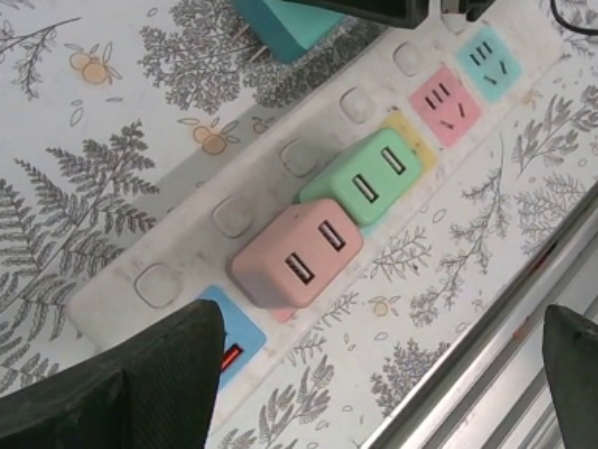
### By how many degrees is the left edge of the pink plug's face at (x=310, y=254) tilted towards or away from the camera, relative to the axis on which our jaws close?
31° towards the camera.

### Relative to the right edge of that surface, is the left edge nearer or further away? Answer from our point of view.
Nearer.

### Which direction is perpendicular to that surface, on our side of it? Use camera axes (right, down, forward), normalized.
(0.39, -0.12, -0.92)

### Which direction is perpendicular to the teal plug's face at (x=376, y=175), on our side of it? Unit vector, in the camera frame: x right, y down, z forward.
(0.36, -0.16, -0.92)

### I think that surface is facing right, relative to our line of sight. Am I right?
Yes.

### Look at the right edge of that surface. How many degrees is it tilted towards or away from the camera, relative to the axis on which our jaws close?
29° away from the camera.

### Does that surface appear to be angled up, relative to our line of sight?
Yes.

